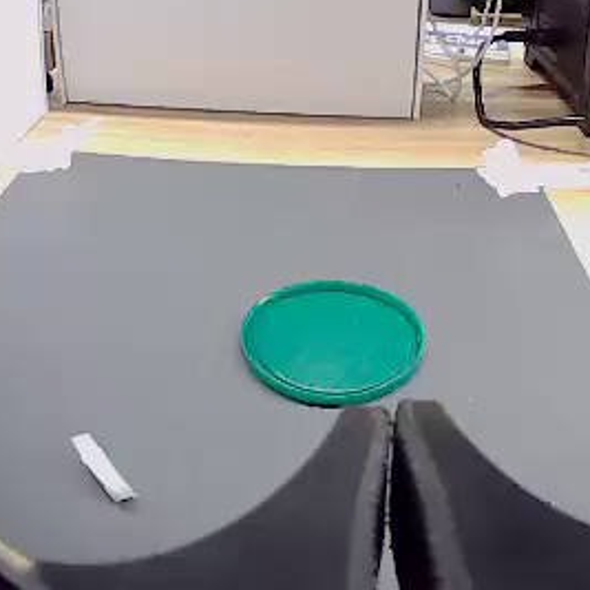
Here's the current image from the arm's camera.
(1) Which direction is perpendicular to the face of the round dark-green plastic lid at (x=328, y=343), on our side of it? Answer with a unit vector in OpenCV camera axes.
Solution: (-0.03, -0.77, -0.63)
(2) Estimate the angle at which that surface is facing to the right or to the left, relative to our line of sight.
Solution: to the left by 1 deg
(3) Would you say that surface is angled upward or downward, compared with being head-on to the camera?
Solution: upward
